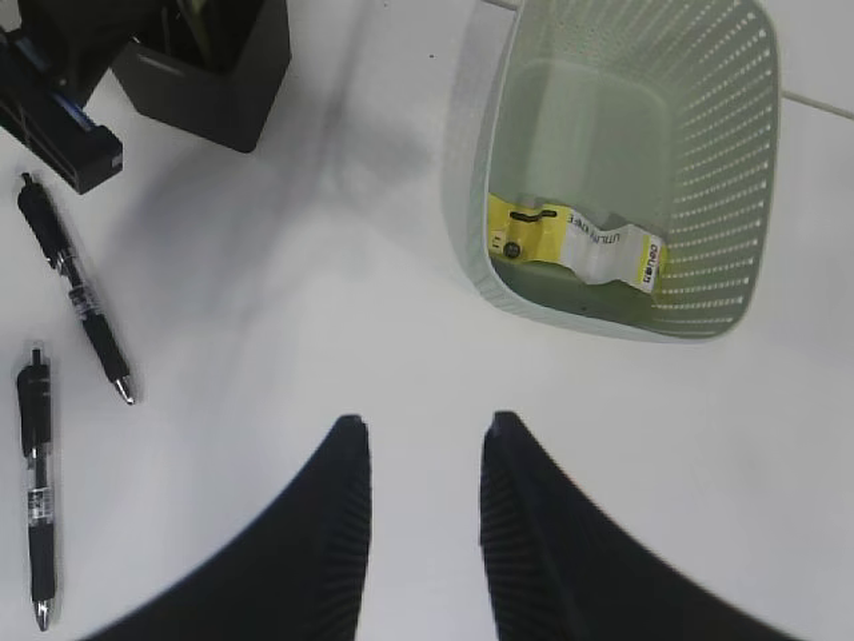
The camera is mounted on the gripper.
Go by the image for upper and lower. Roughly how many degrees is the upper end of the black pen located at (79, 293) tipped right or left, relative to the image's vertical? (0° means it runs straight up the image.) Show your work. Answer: Ends: upper (22, 174); lower (133, 403)
Result: left by 26°
